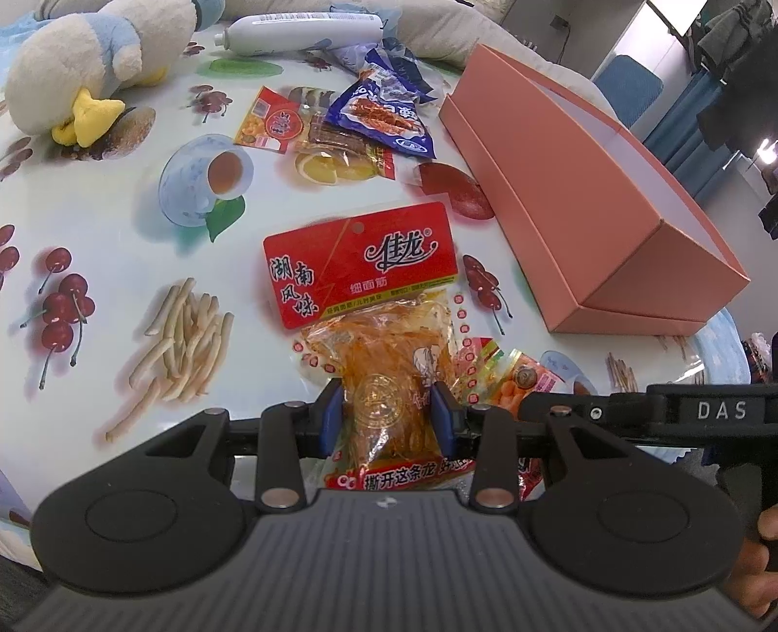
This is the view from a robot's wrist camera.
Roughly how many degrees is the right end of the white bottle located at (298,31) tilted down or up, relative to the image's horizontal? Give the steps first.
Ends: right (382,30); left (215,42)
Result: 4° up.
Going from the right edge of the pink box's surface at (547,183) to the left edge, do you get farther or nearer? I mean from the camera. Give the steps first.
Normal (right, down, forward): x=-0.92, y=-0.07, z=-0.38
Result: Farther.
